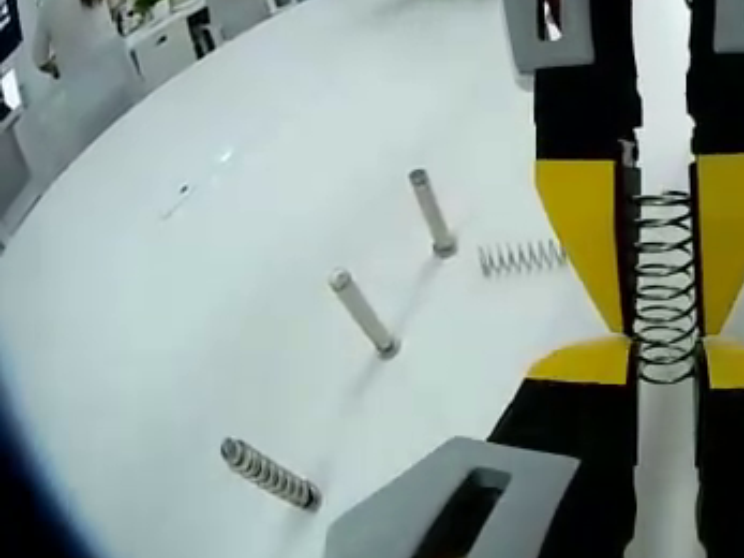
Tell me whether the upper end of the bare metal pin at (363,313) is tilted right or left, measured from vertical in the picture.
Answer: Left
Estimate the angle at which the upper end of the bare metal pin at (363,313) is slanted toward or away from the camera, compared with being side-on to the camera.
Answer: Toward by 45 degrees
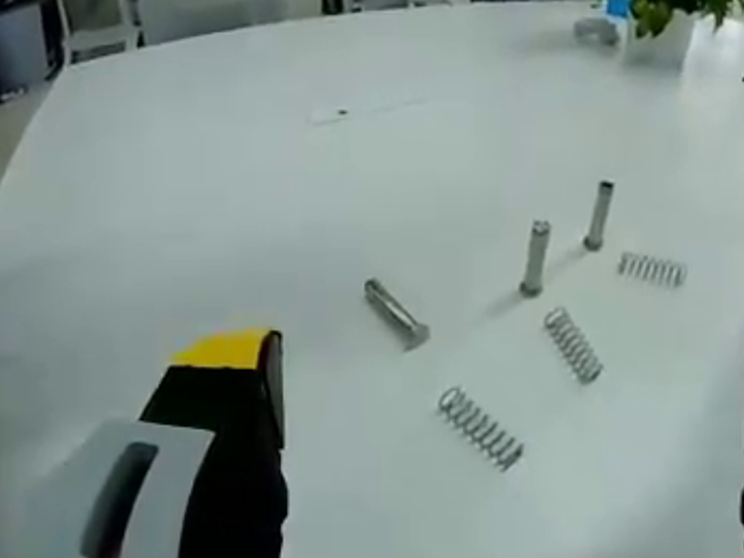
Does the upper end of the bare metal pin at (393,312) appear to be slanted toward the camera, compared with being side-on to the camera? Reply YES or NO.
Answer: NO
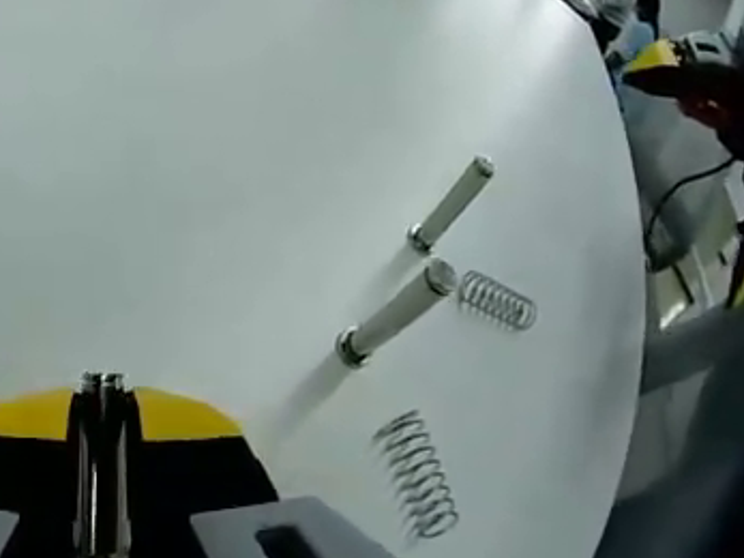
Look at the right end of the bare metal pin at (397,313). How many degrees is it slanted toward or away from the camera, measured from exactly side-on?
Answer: Toward by 46 degrees
